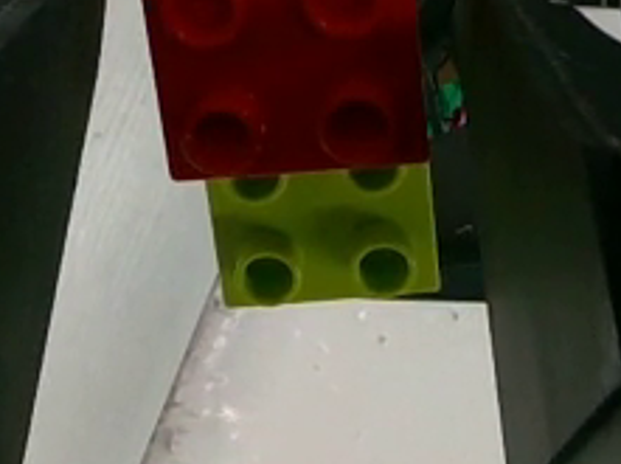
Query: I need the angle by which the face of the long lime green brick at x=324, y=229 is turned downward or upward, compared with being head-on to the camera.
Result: 33 degrees downward
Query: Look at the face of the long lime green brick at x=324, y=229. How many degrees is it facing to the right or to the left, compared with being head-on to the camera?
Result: 5 degrees to the right
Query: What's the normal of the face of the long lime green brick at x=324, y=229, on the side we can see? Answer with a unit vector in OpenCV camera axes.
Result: (0.06, 0.54, -0.84)
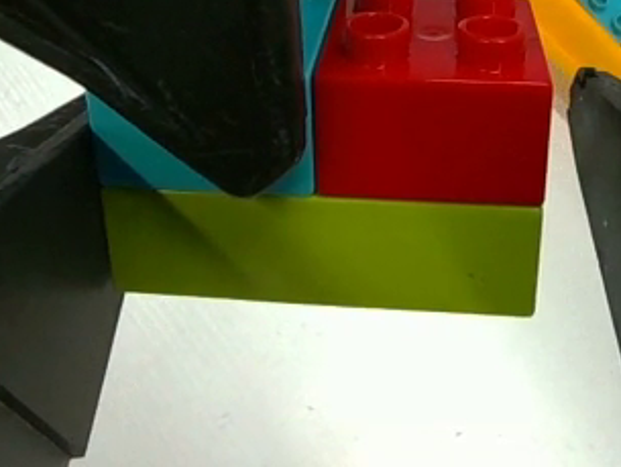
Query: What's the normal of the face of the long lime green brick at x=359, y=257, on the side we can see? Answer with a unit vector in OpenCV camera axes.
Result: (-0.14, 0.58, -0.80)
